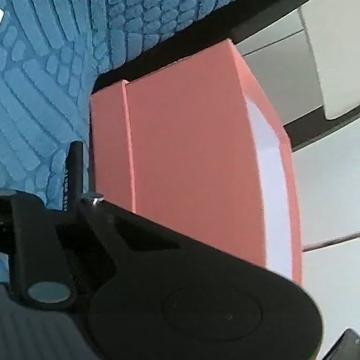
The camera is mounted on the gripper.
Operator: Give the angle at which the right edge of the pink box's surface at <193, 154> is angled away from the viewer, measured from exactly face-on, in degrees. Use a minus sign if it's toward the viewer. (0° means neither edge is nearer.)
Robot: -20
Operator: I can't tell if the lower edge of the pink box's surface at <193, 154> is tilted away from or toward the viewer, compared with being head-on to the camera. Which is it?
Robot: toward
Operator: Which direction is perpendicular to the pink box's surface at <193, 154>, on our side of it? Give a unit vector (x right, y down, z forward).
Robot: [-0.36, -0.19, -0.91]
